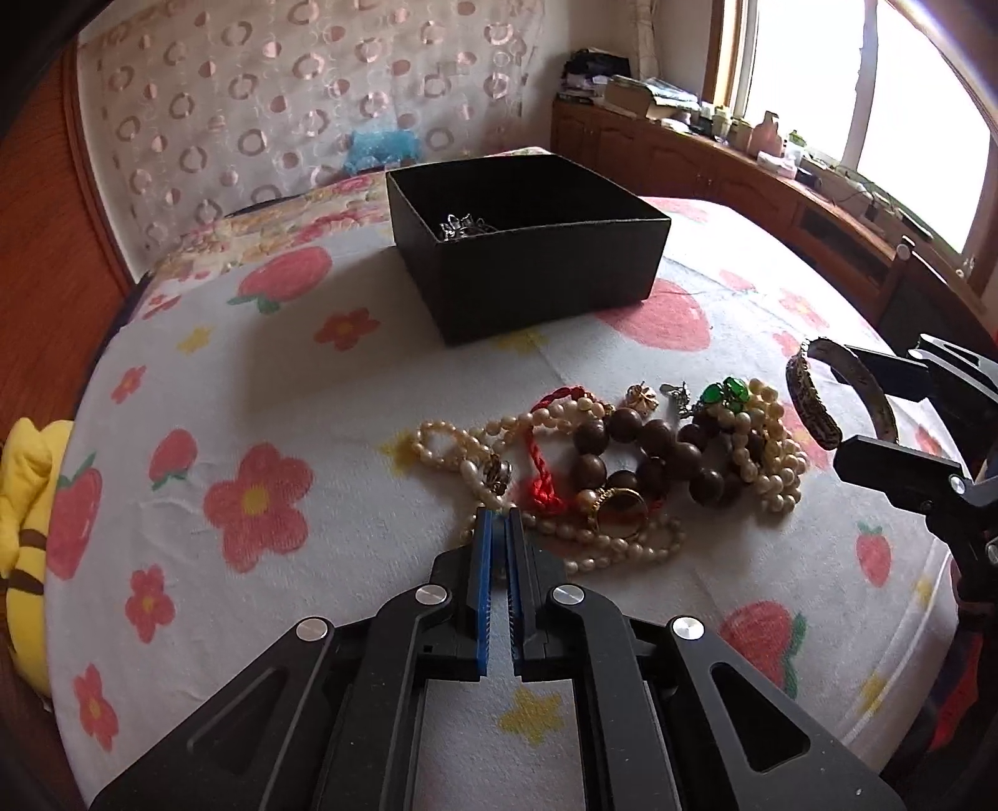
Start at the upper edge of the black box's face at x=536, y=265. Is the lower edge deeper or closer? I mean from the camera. deeper
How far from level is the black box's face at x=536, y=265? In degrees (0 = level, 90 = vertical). 89°
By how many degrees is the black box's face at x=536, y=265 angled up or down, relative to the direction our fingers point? down by 40°
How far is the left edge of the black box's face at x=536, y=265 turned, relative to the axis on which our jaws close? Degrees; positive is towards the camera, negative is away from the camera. 23
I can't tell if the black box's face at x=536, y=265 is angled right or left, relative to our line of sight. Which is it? right
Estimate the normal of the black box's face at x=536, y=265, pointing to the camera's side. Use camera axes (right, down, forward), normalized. [0.39, 0.73, -0.56]
